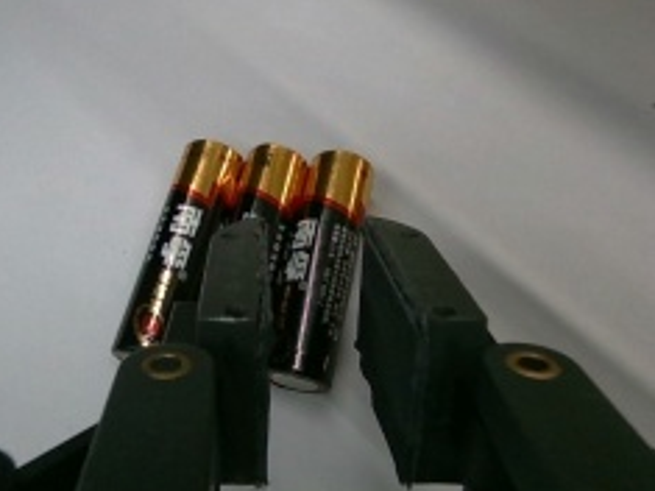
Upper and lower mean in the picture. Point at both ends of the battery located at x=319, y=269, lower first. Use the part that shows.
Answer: x=294, y=389 and x=344, y=151
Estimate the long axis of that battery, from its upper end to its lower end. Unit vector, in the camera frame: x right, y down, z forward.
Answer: (-0.19, 0.91, -0.37)
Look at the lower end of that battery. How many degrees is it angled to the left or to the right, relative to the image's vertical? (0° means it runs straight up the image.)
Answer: 12 degrees to the left.
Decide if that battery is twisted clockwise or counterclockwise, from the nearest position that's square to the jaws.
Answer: Clockwise.
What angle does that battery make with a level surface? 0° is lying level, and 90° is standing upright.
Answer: 5 degrees.
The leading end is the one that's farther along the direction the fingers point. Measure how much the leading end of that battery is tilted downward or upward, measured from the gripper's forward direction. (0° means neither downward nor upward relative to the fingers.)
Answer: 50 degrees upward.
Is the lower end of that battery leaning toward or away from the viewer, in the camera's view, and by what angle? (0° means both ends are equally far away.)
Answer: 20 degrees toward the viewer.
